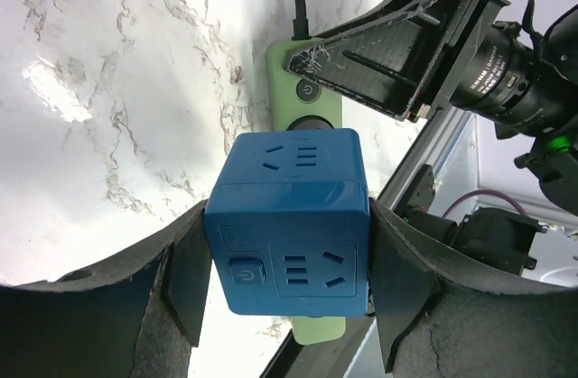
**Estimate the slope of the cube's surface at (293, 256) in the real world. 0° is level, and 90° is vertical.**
53°

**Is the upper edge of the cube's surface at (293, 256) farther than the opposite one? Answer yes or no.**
No

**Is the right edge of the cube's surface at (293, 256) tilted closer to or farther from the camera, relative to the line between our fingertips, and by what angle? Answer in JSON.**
{"direction": "closer", "degrees": 4}

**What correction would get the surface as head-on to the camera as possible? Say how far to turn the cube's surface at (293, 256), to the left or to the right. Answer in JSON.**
{"turn": "right", "degrees": 6}

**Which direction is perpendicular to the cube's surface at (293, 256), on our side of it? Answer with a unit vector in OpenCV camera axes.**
(-0.08, 0.56, -0.82)

